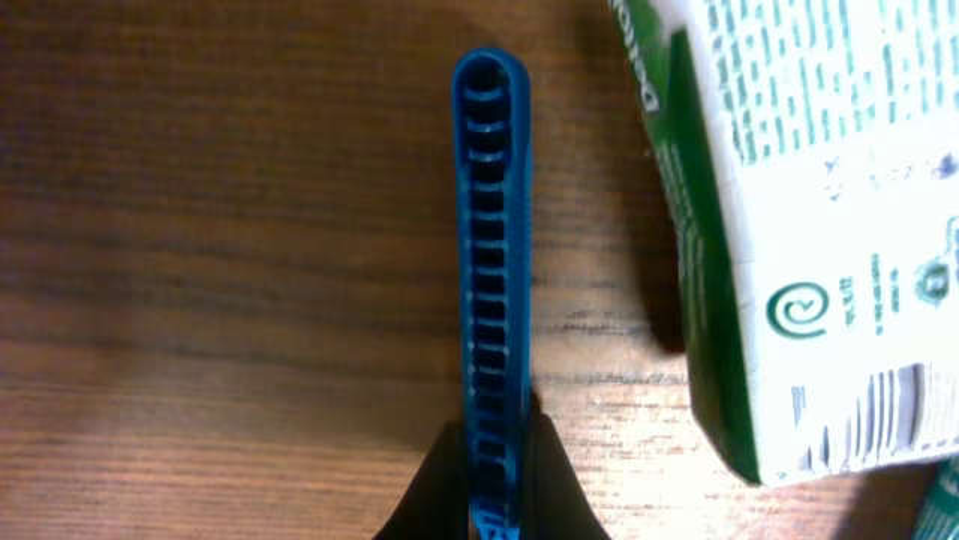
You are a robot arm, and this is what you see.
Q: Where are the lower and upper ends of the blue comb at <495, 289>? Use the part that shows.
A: <497, 539> and <493, 48>
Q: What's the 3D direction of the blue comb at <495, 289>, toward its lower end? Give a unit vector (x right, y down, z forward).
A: [0.02, 0.97, 0.26]
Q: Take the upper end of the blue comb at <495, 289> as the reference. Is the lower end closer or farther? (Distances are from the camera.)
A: Farther.
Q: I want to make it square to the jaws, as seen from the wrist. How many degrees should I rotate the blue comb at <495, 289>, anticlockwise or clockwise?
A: Turn it clockwise by 1 deg.
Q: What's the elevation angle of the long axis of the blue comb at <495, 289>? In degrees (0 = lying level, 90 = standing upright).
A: 1 deg.
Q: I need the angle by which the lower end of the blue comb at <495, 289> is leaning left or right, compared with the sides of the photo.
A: Right by 1 deg.
